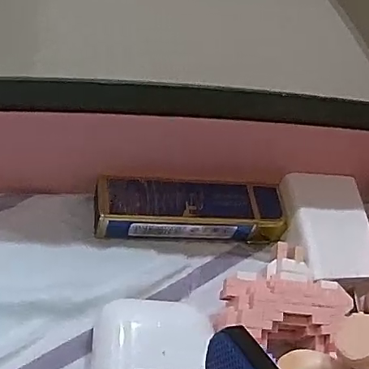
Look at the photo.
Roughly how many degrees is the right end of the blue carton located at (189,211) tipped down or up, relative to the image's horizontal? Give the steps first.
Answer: Ends: right (284,212); left (93,209)
Result: 1° down
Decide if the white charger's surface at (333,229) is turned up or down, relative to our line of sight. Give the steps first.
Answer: Normal (right, down, forward): (0.25, -0.58, -0.77)
Result: up
